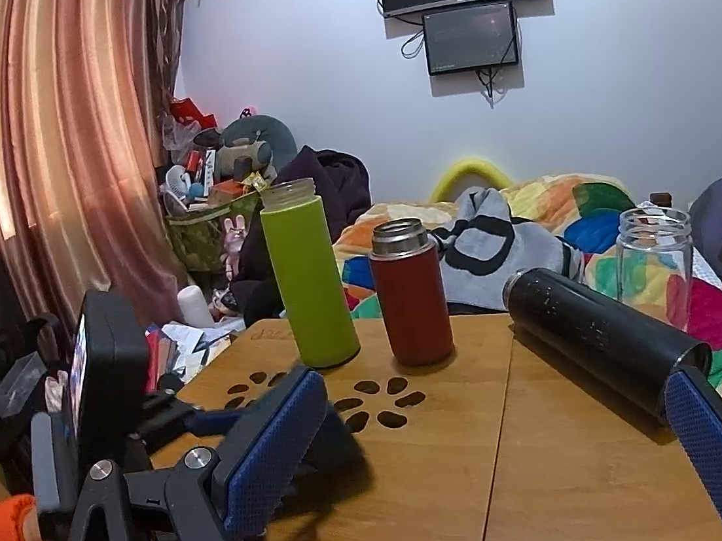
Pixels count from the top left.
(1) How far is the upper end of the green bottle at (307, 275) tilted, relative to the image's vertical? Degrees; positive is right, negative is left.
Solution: -14
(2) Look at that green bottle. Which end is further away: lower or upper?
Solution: the lower end
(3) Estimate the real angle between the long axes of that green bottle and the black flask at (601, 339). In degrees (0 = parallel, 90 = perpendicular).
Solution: 88 degrees
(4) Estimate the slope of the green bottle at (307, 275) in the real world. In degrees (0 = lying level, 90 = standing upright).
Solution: 88 degrees
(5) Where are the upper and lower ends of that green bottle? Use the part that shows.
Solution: (287, 182) and (334, 367)
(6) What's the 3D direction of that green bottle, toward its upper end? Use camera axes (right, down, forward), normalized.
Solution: [-0.21, -0.93, -0.30]
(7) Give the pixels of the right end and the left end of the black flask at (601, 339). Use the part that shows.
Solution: (694, 397) and (507, 280)
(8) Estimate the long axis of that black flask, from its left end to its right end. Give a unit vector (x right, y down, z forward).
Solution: [0.18, 0.30, -0.94]
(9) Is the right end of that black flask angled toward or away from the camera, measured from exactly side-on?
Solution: toward the camera
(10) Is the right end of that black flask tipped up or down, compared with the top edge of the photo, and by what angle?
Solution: 32 degrees down
